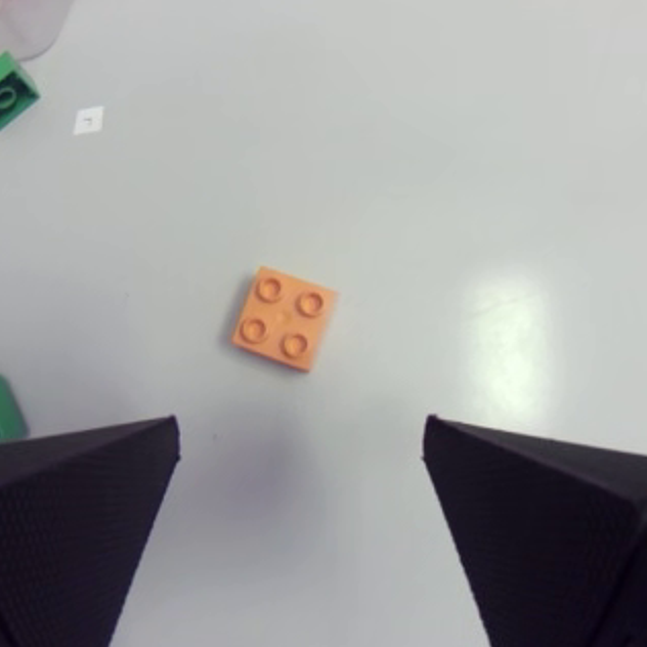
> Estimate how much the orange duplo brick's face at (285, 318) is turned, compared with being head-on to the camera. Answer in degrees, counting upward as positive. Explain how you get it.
Normal (right, down, forward): x=-0.02, y=-0.08, z=-1.00
Result: 5
